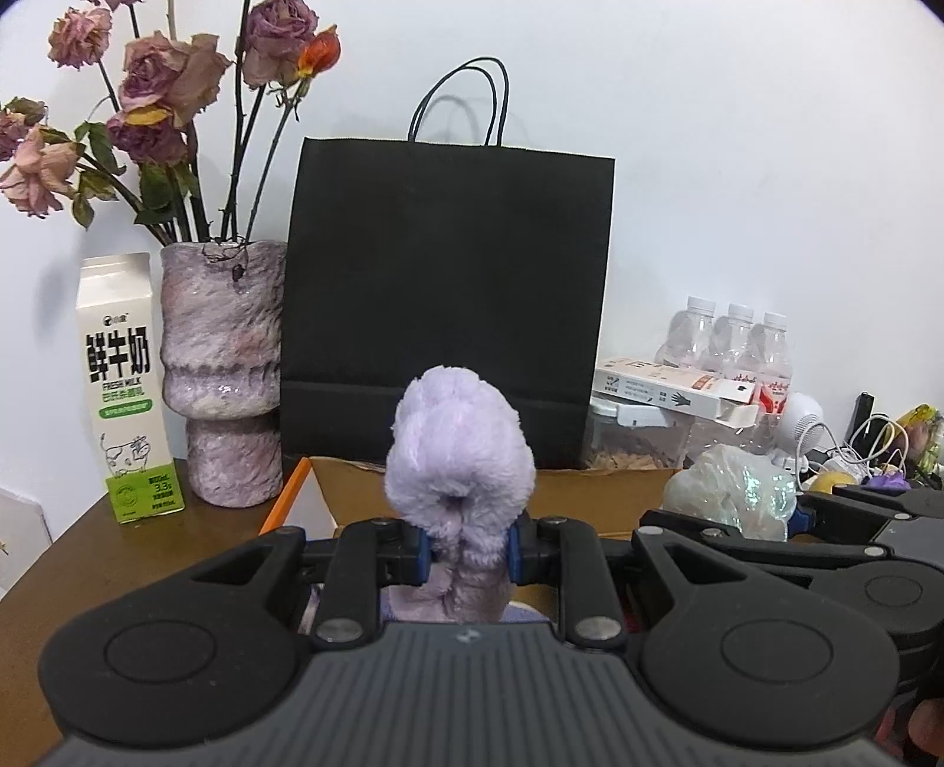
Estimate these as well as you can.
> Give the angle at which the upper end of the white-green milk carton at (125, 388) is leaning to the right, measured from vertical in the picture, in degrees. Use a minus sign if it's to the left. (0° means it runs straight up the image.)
-8
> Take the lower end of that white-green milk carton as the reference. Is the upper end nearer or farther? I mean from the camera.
Nearer
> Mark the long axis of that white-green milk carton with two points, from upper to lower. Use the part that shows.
(116, 255) and (154, 518)
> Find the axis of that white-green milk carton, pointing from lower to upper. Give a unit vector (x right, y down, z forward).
(0.04, -0.97, -0.25)
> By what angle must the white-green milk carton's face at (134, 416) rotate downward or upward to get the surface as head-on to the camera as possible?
Turn it 17 deg up
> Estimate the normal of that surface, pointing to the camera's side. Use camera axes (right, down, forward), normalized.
(0.69, 0.23, -0.69)
